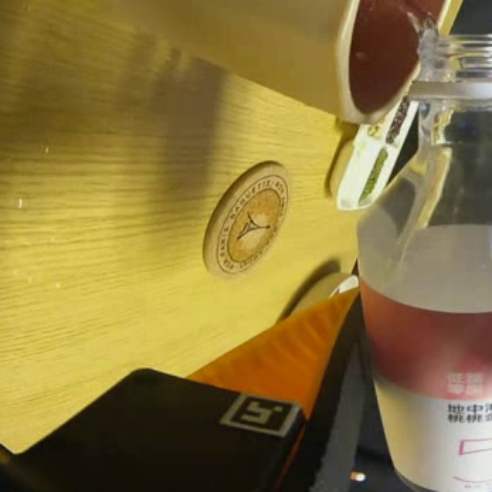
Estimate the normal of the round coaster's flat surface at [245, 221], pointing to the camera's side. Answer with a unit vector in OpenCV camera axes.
x=0.78, y=0.35, z=-0.52
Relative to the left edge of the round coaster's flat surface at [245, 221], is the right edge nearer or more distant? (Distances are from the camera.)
more distant
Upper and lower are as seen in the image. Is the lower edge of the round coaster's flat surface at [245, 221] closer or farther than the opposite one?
farther
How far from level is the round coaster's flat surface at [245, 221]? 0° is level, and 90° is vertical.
1°
